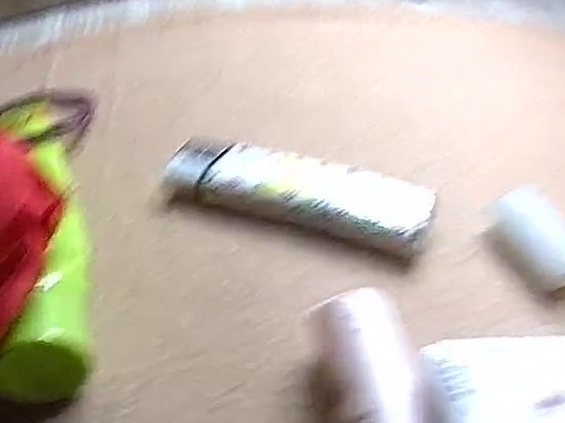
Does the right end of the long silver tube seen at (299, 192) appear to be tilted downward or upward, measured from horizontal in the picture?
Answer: Down
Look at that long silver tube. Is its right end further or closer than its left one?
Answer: Closer
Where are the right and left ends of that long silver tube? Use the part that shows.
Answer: (431, 231) and (163, 166)
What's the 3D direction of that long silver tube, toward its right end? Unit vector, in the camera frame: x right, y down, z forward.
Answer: x=0.94, y=0.18, z=-0.31
